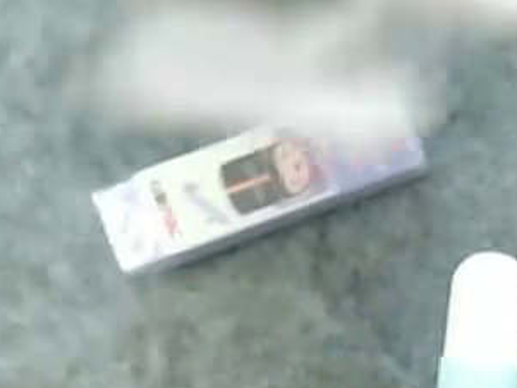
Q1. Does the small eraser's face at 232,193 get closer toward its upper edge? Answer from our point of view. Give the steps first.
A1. Normal (right, down, forward): [-0.20, -0.14, -0.97]
Result: No

